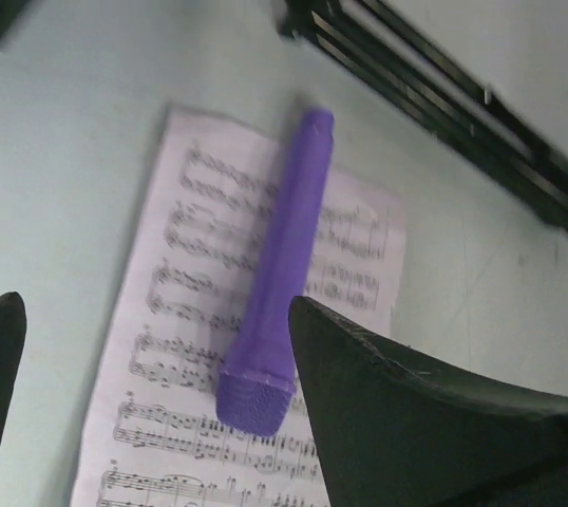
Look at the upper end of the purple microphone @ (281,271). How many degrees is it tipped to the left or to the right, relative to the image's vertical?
Right by 14 degrees.
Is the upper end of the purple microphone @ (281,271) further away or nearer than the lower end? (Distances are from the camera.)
Further away.
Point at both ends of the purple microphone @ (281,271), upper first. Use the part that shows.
(322,110) and (240,430)
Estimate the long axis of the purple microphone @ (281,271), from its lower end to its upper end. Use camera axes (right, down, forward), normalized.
(0.22, -0.89, 0.41)
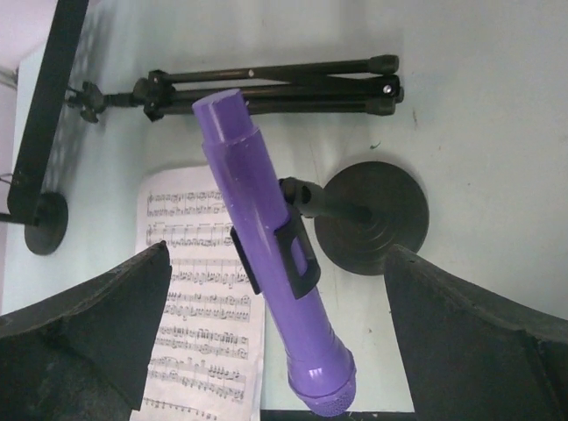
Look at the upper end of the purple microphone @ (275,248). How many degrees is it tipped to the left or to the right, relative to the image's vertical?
Left by 22 degrees.
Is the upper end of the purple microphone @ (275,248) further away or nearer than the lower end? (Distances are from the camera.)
Nearer.
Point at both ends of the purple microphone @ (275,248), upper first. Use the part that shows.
(214,93) and (341,413)
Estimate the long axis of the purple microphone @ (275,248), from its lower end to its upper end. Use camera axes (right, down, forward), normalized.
(-0.31, -0.86, -0.41)
